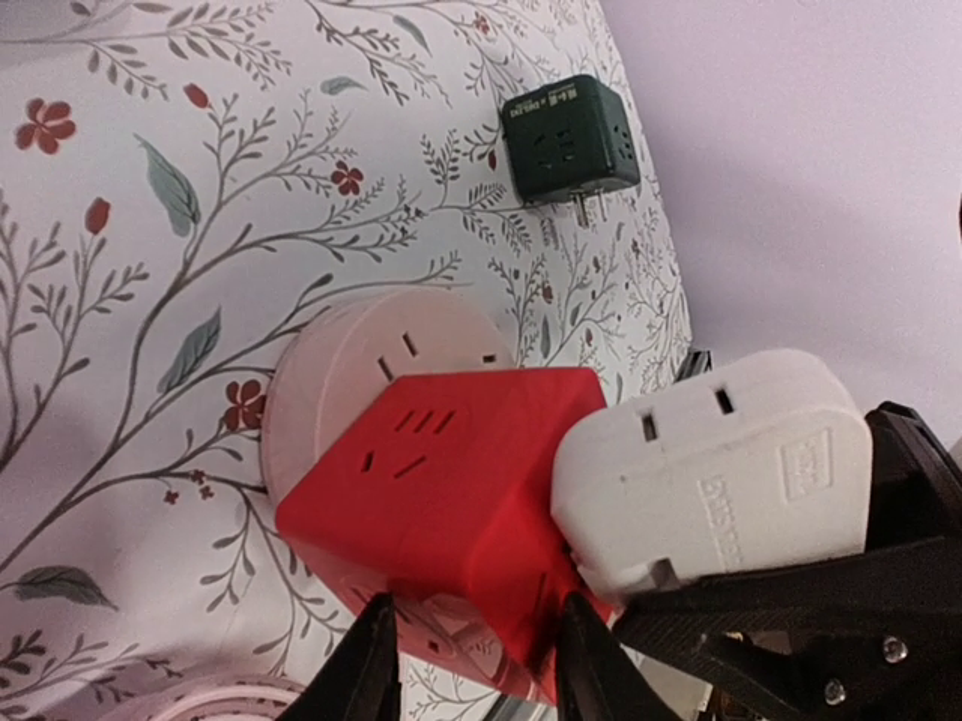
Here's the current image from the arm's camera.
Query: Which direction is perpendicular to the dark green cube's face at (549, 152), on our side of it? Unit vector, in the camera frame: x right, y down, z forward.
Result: x=-0.54, y=0.28, z=-0.79
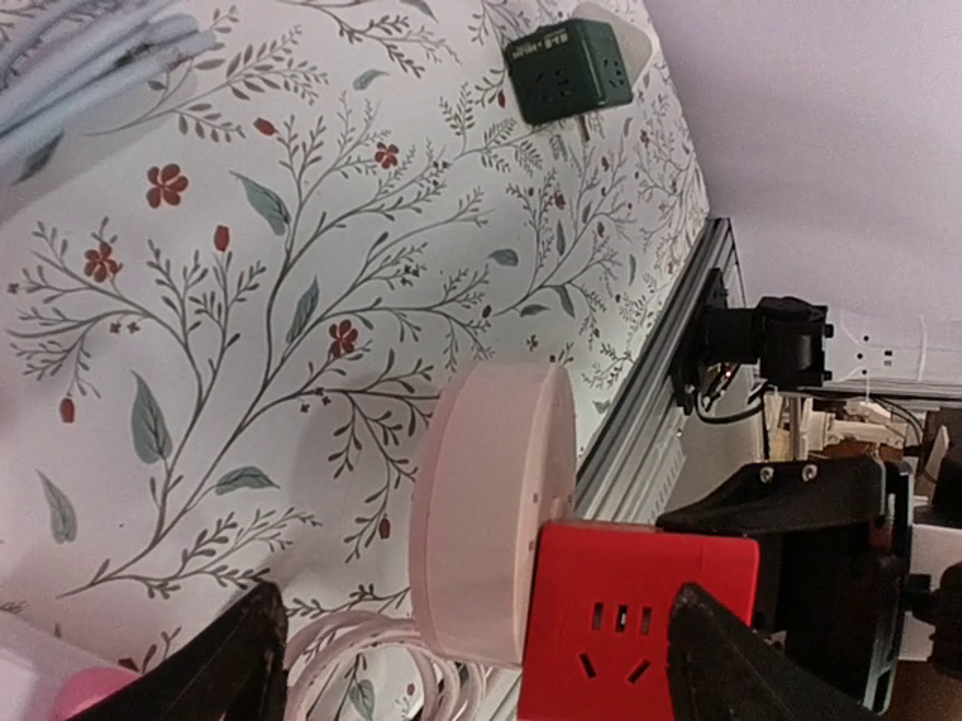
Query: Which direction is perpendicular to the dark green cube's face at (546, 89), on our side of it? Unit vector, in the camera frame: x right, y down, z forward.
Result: x=-0.55, y=0.53, z=-0.64
